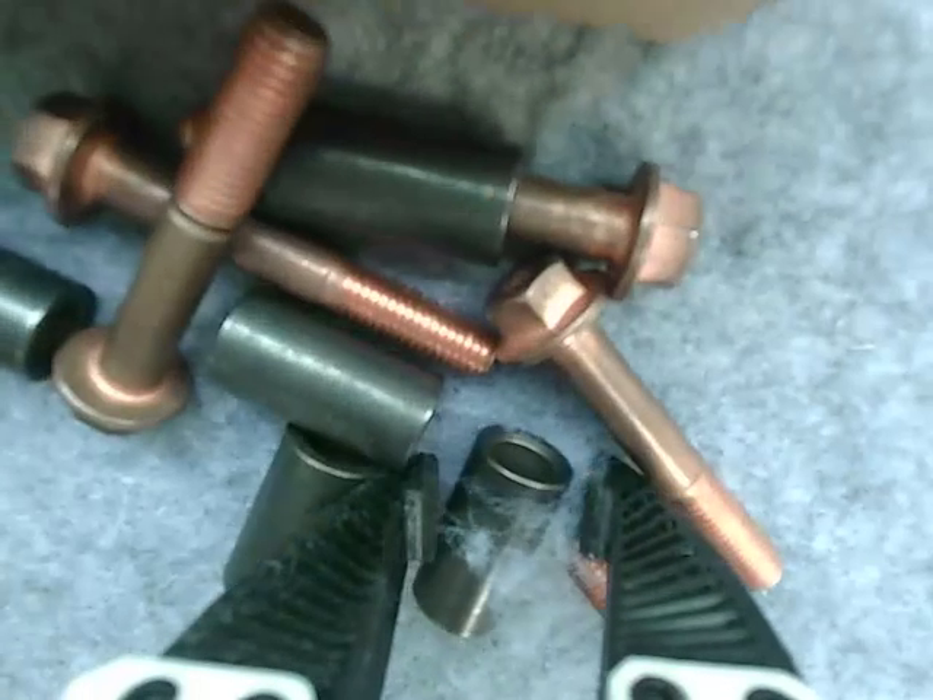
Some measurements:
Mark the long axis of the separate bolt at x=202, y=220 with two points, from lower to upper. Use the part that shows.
x=102, y=429 and x=301, y=12

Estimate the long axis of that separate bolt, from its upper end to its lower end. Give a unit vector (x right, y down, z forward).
[-0.55, 0.68, 0.48]

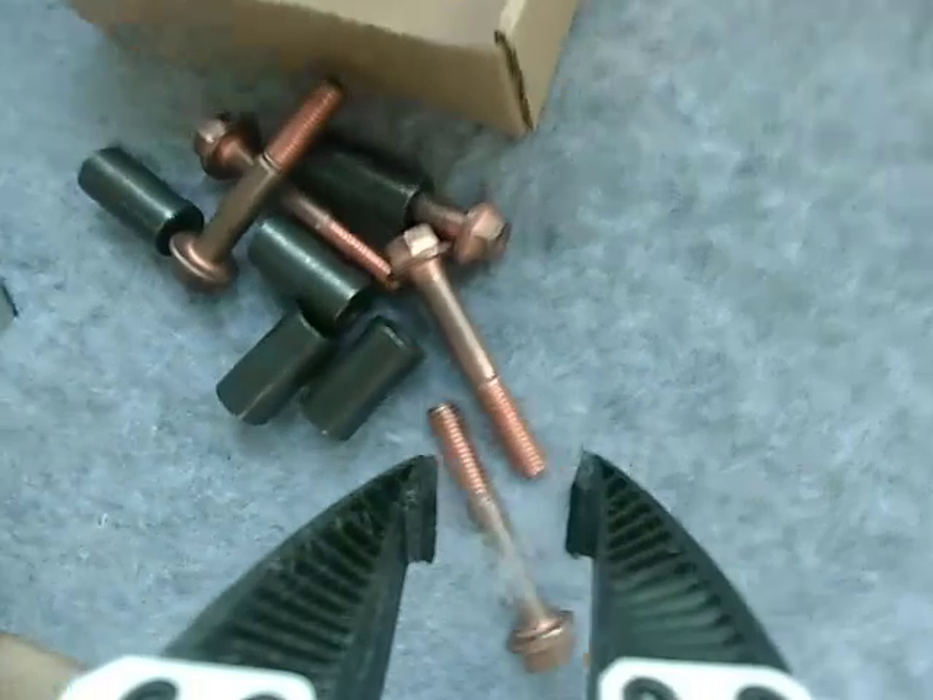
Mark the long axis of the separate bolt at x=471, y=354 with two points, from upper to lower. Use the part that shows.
x=404, y=233 and x=539, y=475

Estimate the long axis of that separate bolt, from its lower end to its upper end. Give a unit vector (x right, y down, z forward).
[-0.49, -0.87, 0.02]

